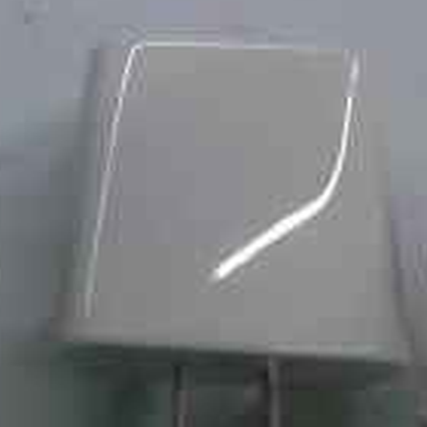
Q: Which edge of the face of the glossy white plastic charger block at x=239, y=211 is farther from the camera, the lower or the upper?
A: upper
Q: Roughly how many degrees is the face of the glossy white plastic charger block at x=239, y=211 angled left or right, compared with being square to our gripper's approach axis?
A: 1° right
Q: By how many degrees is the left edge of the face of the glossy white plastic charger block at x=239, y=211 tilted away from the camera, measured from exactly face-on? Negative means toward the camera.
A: -8
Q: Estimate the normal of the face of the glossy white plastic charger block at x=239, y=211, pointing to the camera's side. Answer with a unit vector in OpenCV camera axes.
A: x=0.09, y=-0.37, z=-0.92
